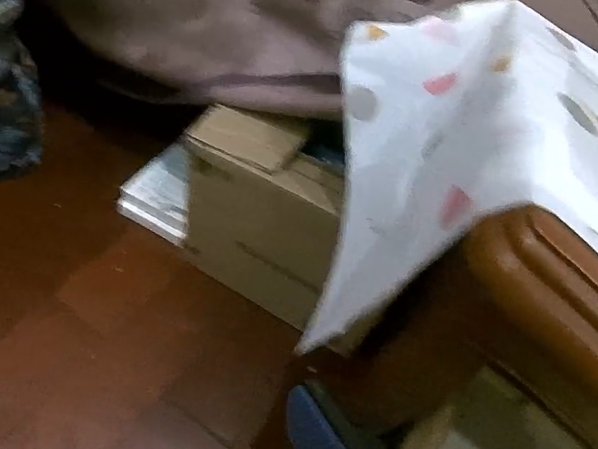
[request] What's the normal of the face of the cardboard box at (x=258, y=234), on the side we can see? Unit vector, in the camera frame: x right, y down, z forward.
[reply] [-0.44, 0.60, -0.67]
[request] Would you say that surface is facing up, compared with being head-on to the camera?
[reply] No
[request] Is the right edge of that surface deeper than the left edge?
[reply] No
